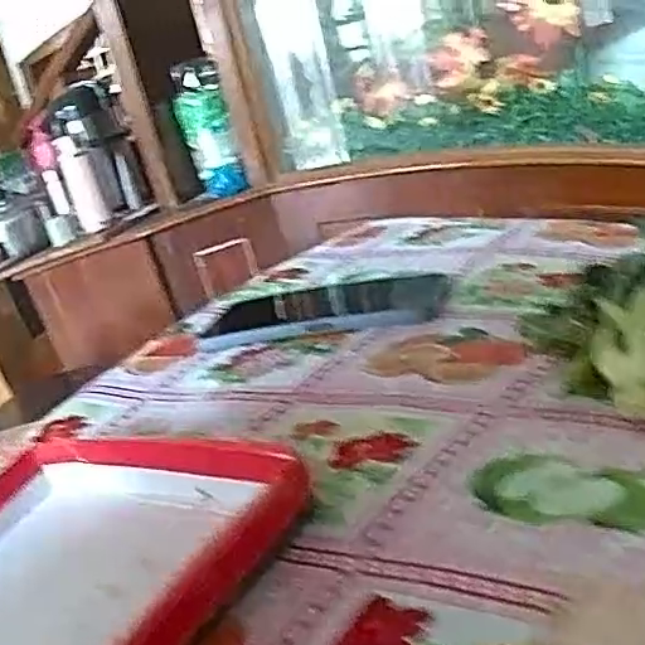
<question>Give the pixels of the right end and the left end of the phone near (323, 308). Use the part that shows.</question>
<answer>(451, 294) and (195, 331)</answer>
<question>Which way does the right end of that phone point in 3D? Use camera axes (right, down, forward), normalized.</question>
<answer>x=0.93, y=-0.12, z=-0.34</answer>
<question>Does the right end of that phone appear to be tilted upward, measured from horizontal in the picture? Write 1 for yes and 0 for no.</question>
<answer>1</answer>
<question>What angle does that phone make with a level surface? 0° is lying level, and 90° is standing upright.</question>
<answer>1 degree.</answer>
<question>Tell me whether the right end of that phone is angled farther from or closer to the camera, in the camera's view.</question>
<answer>Closer.</answer>
